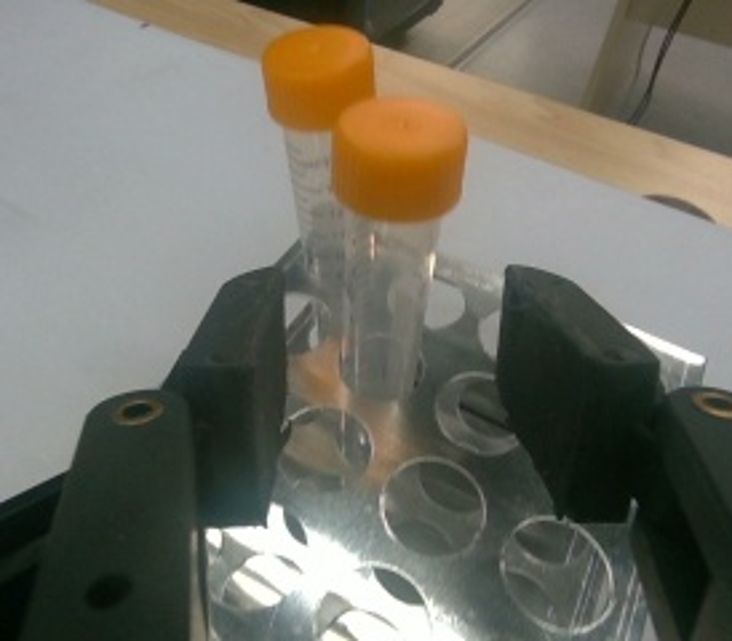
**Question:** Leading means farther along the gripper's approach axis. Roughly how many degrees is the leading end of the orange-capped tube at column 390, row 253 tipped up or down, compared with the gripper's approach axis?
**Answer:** Down by 59 degrees

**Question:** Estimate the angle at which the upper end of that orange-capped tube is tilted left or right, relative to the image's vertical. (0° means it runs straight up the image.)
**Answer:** Right by 6 degrees

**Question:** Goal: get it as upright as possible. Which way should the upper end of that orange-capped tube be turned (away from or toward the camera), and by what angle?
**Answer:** Turn it toward the camera by 2 degrees

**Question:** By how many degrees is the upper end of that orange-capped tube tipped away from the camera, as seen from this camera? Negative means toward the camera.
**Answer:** -45

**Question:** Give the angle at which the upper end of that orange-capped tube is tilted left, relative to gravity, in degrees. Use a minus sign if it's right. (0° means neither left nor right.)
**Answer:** 0

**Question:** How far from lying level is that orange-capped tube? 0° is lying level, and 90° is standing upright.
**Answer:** 88 degrees

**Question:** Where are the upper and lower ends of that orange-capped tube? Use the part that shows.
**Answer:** column 407, row 101 and column 373, row 397

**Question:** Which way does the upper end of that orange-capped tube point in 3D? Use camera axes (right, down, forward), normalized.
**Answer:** x=0.05, y=-0.66, z=-0.75

